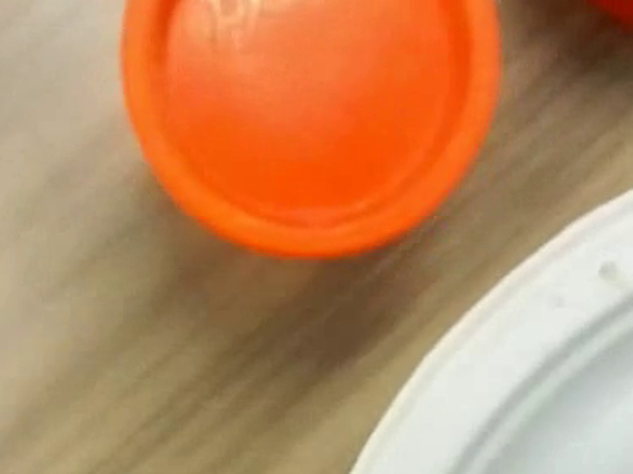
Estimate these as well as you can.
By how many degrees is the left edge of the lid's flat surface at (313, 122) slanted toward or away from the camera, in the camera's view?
toward by 4 degrees
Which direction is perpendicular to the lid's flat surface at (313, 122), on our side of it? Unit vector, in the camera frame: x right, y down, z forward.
[0.07, -0.07, -1.00]
